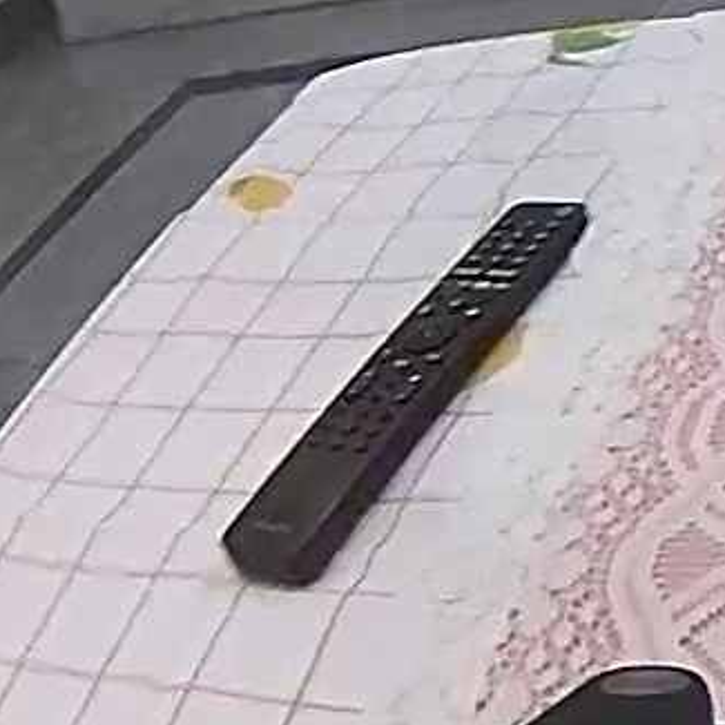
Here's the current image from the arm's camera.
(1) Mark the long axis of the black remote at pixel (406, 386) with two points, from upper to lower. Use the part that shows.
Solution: (573, 192) and (251, 586)
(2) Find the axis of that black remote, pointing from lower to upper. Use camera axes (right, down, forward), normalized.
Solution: (0.55, -0.57, 0.61)
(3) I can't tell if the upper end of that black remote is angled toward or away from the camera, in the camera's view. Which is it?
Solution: Away
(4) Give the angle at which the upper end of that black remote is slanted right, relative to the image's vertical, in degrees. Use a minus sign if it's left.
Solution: 39
